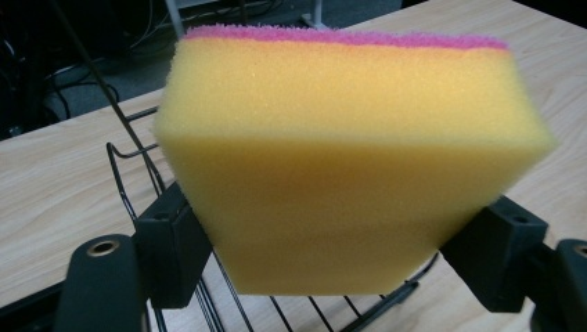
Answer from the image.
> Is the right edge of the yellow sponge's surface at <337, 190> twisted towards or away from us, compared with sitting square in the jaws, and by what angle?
0 degrees
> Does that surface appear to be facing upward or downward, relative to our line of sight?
downward
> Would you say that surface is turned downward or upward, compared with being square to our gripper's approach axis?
downward
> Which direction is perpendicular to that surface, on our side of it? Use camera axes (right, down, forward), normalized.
[0.00, 0.81, -0.59]
